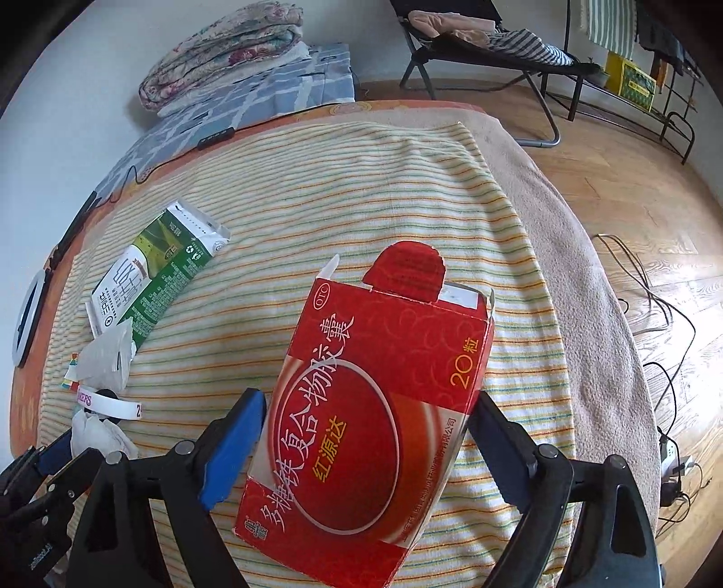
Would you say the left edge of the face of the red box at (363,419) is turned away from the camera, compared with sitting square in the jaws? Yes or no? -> Yes
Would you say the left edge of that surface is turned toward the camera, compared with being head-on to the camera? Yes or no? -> No
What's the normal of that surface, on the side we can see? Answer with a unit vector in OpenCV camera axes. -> x=-0.23, y=-0.35, z=-0.91
